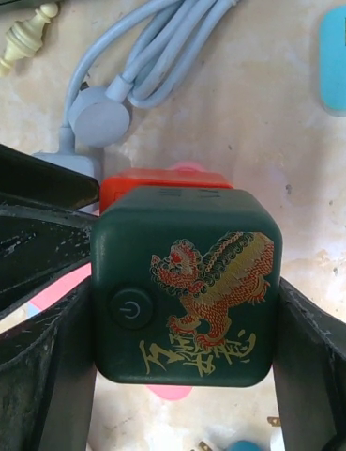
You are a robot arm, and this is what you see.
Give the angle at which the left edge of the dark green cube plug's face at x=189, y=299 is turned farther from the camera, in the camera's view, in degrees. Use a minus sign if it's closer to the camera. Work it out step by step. Normal (right, down, forward): [-0.05, 0.19, -0.98]
Result: 0
